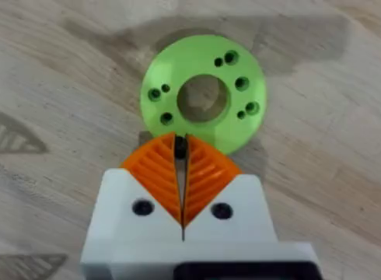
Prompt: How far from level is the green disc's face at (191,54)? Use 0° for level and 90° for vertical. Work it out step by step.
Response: Normal (right, down, forward): x=0.04, y=0.26, z=-0.97
Up: x=0.05, y=0.27, z=-0.96
Result: 1°

